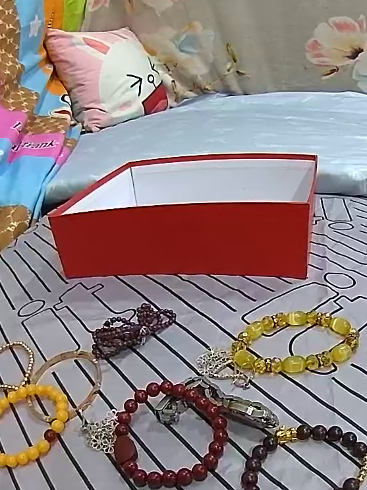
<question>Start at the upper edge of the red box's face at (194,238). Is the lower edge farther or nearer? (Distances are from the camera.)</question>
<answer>Farther.</answer>
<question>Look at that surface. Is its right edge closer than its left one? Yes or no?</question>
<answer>Yes.</answer>
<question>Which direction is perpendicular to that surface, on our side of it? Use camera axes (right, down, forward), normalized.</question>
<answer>[-0.29, 0.44, -0.85]</answer>
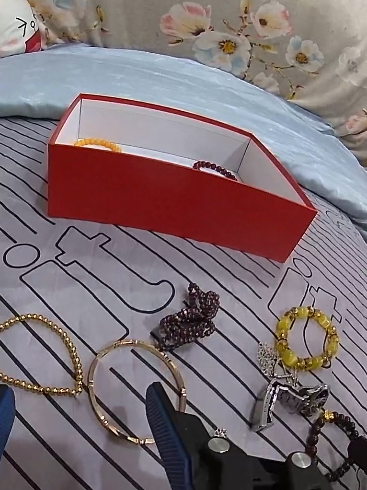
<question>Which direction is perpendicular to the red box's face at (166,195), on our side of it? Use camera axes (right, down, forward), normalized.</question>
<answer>[0.10, 0.68, -0.72]</answer>
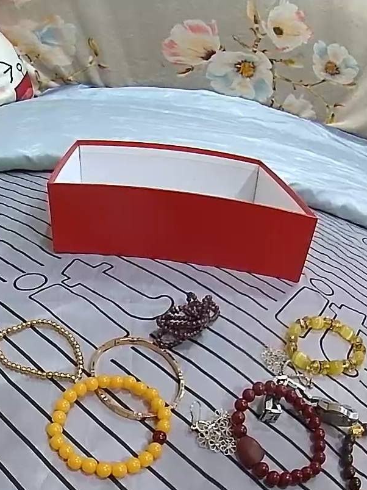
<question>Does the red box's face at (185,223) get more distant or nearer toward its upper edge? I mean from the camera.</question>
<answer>Nearer.</answer>
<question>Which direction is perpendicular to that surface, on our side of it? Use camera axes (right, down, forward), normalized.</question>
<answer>[0.07, 0.48, -0.87]</answer>
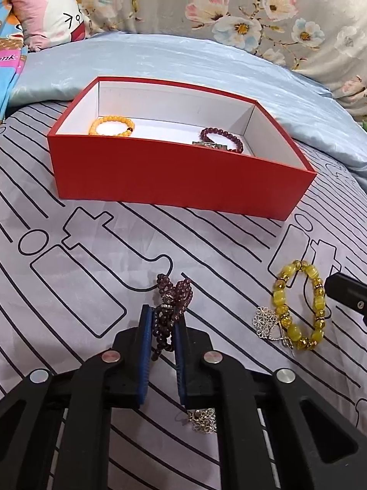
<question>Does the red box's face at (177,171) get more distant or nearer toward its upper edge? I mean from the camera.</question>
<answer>Nearer.</answer>
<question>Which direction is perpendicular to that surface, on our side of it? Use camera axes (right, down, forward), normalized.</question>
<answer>[0.05, 0.83, -0.55]</answer>
